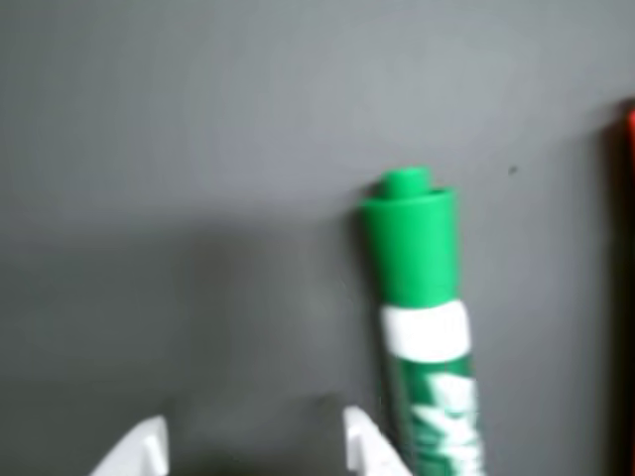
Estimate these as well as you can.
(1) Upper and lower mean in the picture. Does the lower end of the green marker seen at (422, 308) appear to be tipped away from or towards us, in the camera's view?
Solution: Away from us.
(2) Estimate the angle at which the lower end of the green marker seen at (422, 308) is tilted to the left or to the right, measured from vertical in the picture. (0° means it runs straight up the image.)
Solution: To the right by 10°.
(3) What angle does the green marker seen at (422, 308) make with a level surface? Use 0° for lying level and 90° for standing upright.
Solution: 0°.
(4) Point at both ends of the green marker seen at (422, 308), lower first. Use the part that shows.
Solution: (451, 475) and (398, 169)
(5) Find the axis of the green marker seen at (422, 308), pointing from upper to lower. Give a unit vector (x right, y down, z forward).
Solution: (0.21, 0.96, 0.17)
